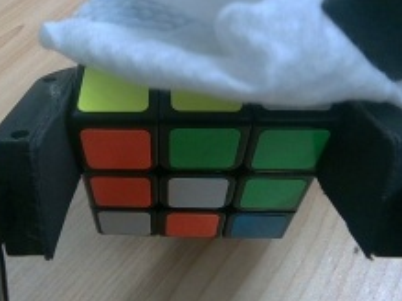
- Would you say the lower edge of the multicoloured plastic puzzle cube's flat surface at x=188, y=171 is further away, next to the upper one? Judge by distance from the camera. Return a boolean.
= true
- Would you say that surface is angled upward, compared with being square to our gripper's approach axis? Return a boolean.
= false
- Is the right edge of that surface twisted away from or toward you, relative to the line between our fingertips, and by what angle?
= toward me by 1°
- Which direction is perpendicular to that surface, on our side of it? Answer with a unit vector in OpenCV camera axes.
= (0.06, 0.77, -0.64)
